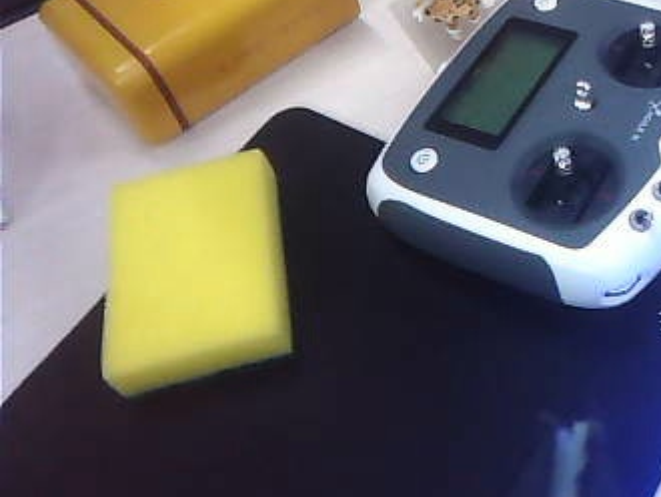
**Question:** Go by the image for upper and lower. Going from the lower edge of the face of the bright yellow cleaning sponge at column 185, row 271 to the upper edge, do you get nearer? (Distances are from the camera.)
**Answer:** nope

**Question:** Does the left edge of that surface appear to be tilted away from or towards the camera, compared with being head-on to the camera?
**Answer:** away from the camera

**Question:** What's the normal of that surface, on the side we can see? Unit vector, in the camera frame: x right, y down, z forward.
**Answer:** (-0.21, -0.47, -0.86)

